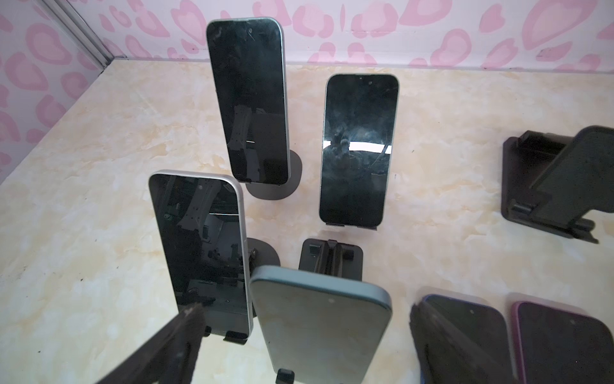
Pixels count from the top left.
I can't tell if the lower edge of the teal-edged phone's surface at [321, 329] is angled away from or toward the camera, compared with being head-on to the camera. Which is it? away from the camera
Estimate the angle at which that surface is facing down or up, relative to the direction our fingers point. down by 11°
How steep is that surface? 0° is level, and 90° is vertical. 65°
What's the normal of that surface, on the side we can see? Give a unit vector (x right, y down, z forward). (-0.20, 0.60, -0.78)
